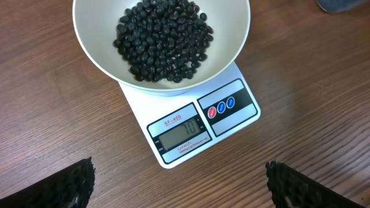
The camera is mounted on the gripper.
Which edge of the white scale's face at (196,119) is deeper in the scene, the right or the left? the right edge
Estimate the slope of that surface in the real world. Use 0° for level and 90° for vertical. 6°
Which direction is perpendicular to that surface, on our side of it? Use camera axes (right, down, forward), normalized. [0.11, -0.08, -0.99]
